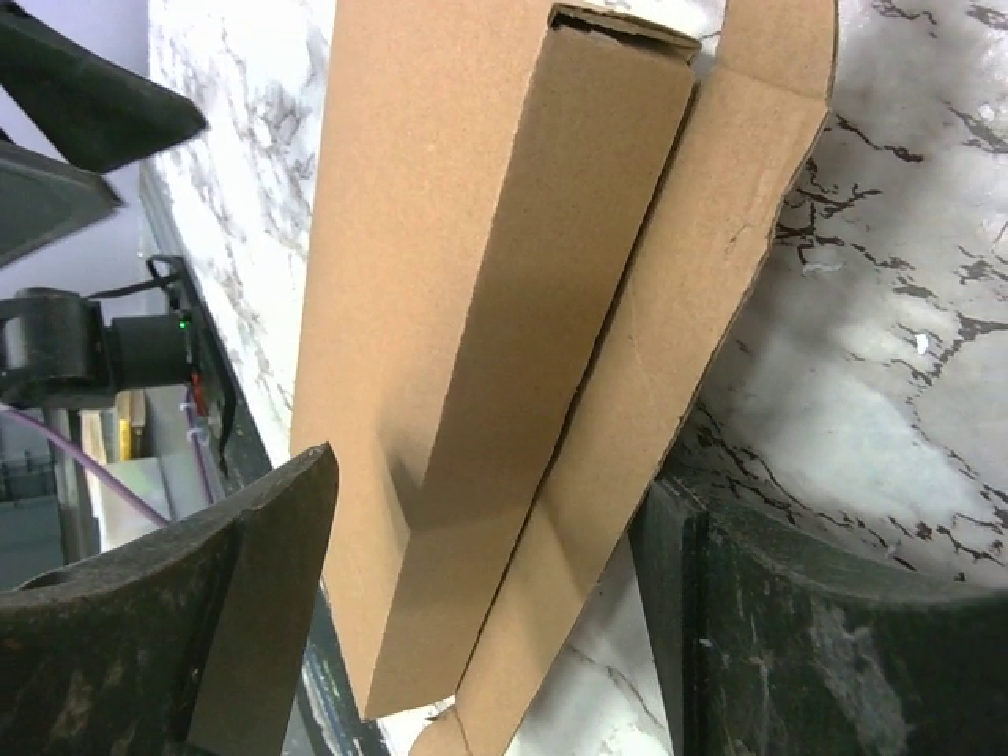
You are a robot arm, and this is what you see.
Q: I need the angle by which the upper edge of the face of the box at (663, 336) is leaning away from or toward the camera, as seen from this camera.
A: 0°
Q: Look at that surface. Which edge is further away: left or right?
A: left
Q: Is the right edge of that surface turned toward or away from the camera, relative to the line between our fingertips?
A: toward
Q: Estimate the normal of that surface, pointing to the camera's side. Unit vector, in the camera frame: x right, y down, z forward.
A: (-0.87, 0.04, -0.49)
